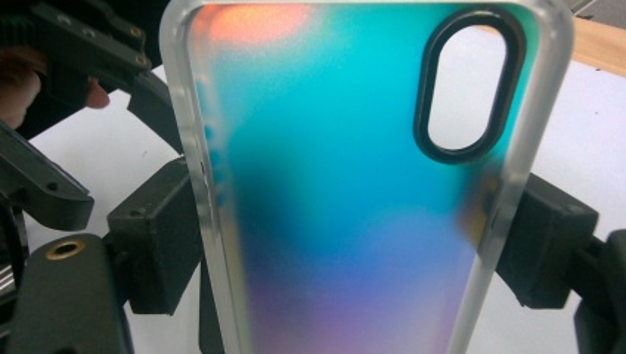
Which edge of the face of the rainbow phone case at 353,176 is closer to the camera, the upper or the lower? the upper edge
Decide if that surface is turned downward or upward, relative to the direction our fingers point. downward
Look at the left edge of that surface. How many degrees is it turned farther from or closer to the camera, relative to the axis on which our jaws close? farther from the camera by 3 deg
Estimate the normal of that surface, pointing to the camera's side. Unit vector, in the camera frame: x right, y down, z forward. [-0.05, 0.44, -0.90]
